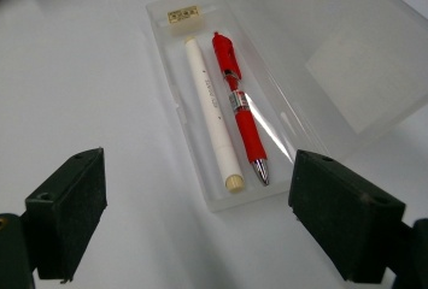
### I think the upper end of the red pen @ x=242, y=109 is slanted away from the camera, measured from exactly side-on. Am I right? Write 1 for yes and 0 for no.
1

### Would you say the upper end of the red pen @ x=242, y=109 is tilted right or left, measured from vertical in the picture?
Left

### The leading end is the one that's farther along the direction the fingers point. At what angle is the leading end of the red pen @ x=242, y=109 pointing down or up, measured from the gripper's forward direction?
41 degrees up

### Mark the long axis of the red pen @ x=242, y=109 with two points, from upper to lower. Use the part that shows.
x=218, y=31 and x=265, y=185

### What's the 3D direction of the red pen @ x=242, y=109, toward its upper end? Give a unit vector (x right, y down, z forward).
[-0.18, -0.85, 0.50]

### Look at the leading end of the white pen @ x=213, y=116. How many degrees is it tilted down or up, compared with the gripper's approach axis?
39 degrees up

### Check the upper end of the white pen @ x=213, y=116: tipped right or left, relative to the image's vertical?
Left

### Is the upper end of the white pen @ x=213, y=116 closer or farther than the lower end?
Farther

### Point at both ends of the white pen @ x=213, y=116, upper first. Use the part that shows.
x=188, y=38 and x=237, y=192

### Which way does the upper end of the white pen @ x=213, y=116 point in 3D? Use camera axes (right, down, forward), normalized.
[-0.24, -0.83, 0.50]

